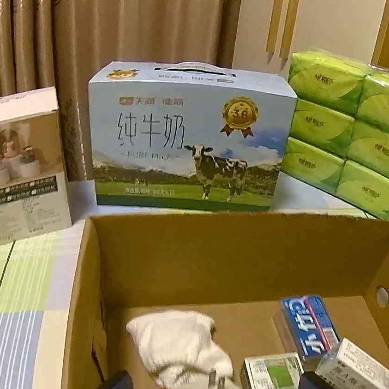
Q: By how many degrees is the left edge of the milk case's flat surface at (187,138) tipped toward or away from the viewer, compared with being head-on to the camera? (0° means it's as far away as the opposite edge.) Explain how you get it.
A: Normal (right, down, forward): [-0.02, 0.52, -0.85]
Result: away from the viewer by 3 degrees
